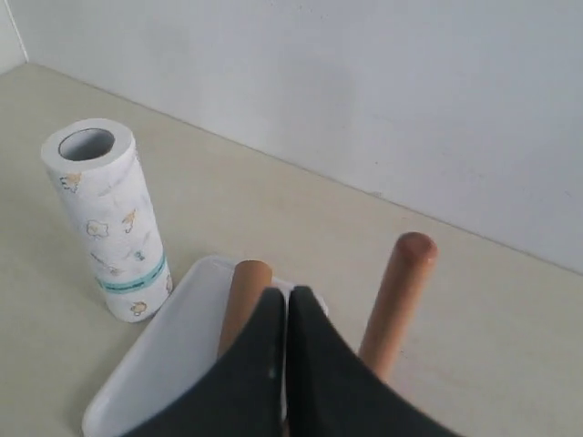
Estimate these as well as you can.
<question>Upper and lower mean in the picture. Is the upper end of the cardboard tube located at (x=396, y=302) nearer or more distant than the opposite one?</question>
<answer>Nearer</answer>
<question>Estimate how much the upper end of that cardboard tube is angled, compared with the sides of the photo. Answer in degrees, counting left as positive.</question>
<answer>-19</answer>
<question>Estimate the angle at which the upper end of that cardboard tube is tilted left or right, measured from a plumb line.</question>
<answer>0°</answer>
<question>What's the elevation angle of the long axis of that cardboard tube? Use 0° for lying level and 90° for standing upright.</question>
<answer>84°</answer>
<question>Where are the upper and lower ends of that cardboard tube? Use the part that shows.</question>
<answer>(x=420, y=233) and (x=371, y=374)</answer>
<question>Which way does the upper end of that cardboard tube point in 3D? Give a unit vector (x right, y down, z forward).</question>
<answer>[0.08, -0.75, -0.65]</answer>
